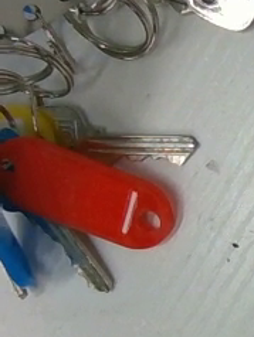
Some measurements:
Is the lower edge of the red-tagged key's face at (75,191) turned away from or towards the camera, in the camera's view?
Away

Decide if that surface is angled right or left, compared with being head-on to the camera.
Left

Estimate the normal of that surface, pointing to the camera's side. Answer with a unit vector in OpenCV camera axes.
[-0.45, 0.19, -0.87]

